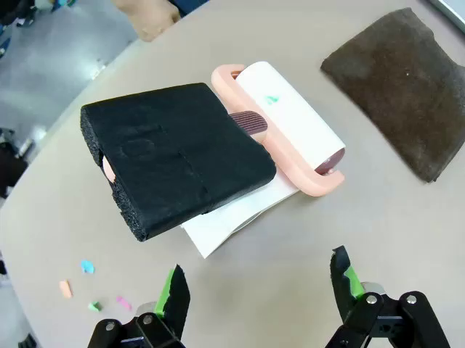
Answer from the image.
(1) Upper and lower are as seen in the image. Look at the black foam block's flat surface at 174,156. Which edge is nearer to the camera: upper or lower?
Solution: lower
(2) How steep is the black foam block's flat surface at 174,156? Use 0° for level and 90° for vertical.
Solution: 43 degrees
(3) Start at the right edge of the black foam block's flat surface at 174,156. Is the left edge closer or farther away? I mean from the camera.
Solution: closer
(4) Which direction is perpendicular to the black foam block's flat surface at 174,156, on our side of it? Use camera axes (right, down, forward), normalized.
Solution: [0.41, -0.54, -0.73]
